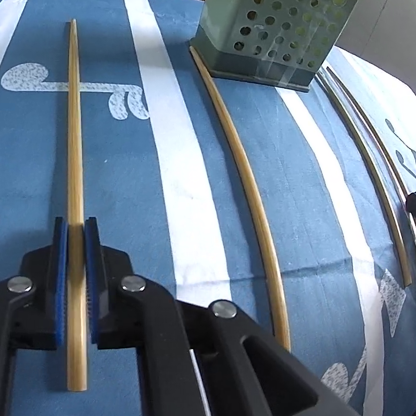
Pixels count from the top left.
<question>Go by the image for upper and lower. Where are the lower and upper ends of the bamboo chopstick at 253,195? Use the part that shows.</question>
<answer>284,352 and 190,46</answer>
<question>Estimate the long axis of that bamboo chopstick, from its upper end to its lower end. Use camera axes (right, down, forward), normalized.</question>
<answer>[0.22, 0.88, -0.41]</answer>
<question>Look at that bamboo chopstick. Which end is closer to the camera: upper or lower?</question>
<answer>The lower end</answer>
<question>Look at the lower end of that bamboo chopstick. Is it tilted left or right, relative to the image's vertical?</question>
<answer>Right</answer>
